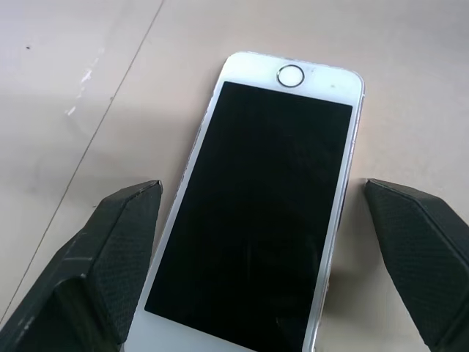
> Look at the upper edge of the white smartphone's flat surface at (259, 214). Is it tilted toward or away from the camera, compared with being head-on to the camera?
Away.
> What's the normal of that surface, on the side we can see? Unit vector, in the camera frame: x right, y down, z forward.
[-0.14, -0.32, -0.94]
